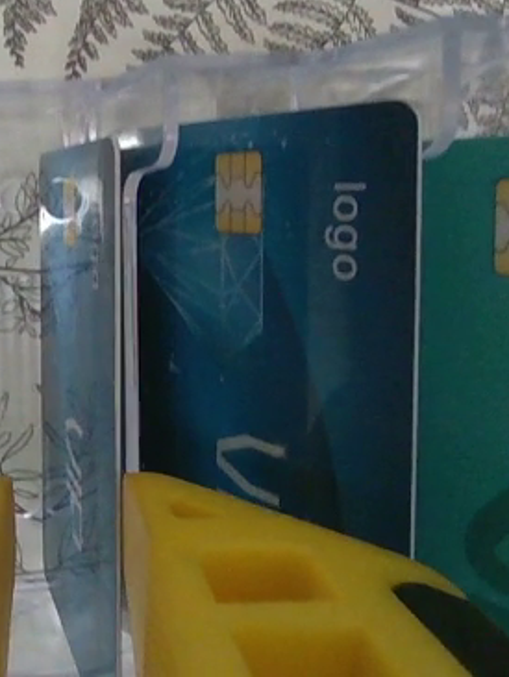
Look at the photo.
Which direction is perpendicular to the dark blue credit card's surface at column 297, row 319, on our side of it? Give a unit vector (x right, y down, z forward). [-0.65, 0.15, -0.74]
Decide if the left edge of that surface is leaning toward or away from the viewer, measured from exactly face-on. Away.
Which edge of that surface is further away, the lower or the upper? Lower.
